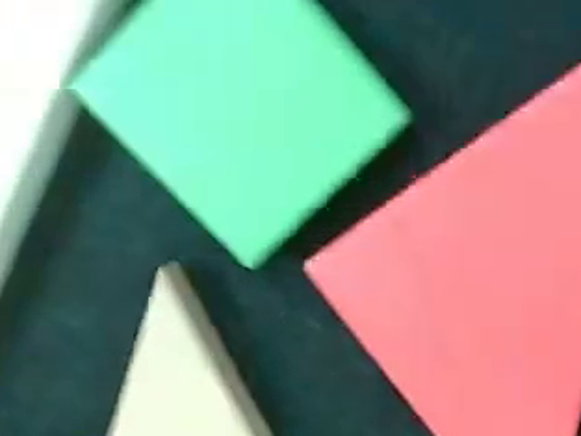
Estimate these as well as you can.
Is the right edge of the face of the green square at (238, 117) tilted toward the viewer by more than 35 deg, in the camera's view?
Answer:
No
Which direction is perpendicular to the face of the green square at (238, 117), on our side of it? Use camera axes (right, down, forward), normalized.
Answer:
x=-0.25, y=0.16, z=-0.95
